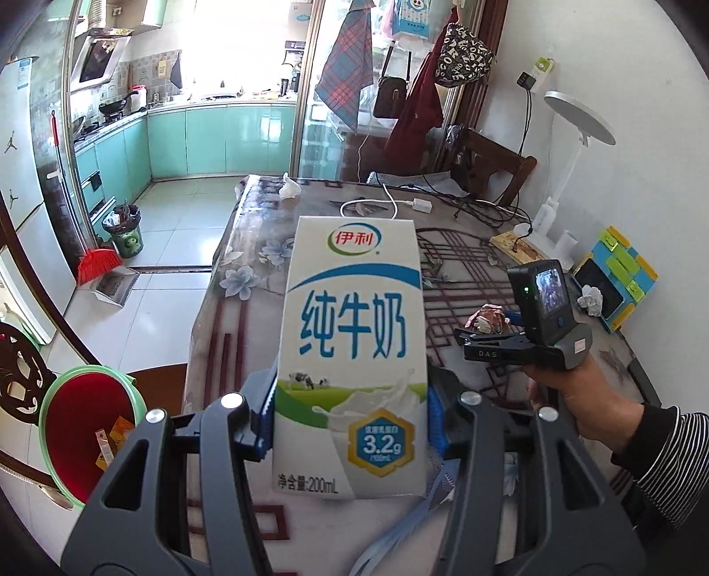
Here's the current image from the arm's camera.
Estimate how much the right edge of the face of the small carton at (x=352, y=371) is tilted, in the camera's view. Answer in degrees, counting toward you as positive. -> -2
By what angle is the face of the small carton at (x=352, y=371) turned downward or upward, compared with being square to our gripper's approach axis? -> Upward by 40°.
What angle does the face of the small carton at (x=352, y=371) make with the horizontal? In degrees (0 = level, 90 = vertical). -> 25°.
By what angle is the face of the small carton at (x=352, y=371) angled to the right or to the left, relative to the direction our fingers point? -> To the right by 1°.
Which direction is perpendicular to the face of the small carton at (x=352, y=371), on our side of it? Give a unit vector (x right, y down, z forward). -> x=0.03, y=-0.38, z=-0.92
